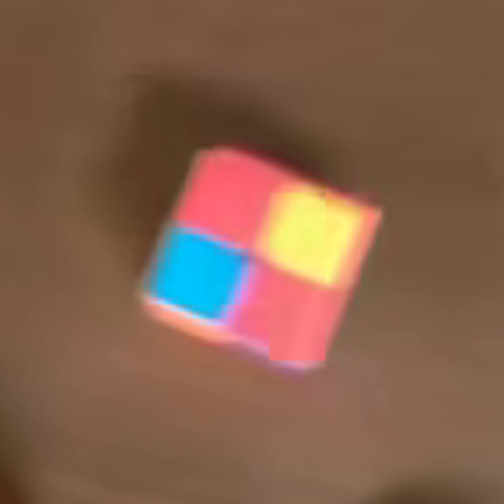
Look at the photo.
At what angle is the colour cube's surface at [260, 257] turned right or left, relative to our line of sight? 1° right
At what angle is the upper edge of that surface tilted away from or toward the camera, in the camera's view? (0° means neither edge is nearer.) 6° away from the camera
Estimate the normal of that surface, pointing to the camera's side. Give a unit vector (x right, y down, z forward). (0.01, -0.10, -0.99)
